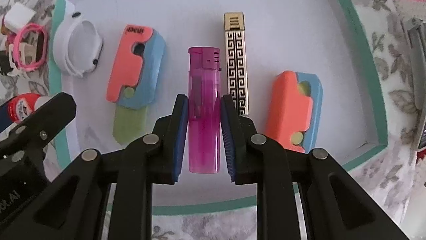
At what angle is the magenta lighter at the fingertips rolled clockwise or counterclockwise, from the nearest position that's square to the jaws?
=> clockwise by 1°
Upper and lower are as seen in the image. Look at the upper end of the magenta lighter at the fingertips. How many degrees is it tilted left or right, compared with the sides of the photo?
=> right by 1°
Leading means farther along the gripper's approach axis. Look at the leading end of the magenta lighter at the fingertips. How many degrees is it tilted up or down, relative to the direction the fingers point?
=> up by 65°
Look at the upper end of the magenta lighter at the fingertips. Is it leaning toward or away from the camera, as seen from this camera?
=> toward the camera
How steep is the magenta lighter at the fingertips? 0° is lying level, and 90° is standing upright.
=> 6°
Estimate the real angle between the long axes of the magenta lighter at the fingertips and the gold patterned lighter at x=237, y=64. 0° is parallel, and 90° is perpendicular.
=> 7°
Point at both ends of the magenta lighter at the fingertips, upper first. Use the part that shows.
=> x=206, y=46 and x=204, y=173
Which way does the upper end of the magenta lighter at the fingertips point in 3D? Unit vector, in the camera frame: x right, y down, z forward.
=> x=0.01, y=-0.98, z=-0.17
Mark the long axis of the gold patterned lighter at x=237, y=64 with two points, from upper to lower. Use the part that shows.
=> x=232, y=12 and x=239, y=115
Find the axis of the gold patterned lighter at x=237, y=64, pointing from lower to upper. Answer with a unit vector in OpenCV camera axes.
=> x=-0.04, y=-1.00, z=-0.07
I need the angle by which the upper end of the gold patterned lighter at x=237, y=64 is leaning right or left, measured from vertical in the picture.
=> left by 4°
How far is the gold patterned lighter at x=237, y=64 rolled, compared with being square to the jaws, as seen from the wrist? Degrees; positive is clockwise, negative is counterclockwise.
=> -2
